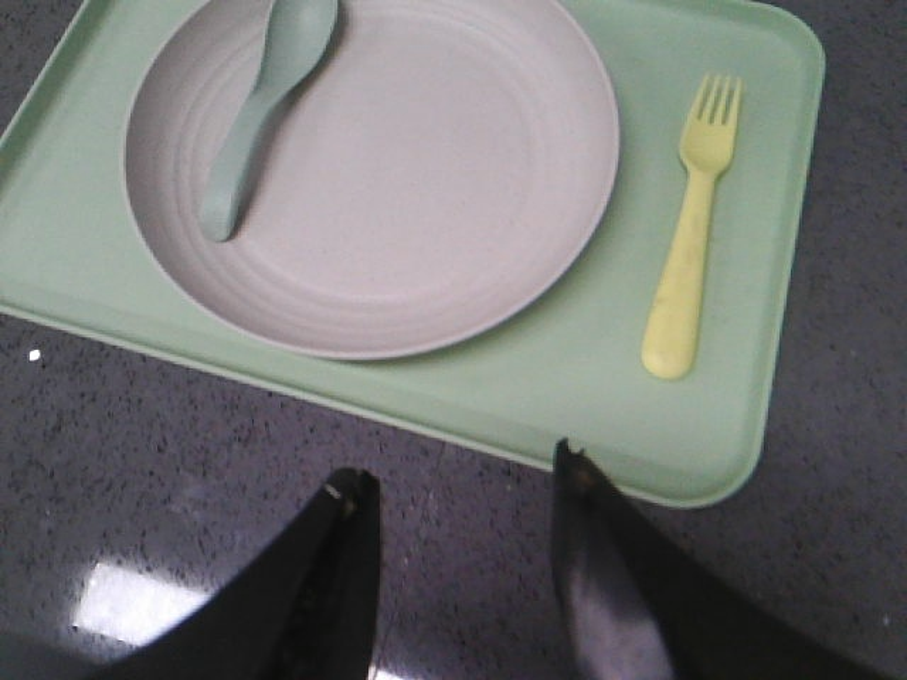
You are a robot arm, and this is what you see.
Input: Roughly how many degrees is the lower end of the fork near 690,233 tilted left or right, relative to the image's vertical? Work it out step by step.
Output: Ends: lower 664,378; upper 719,75
Result: left by 10 deg
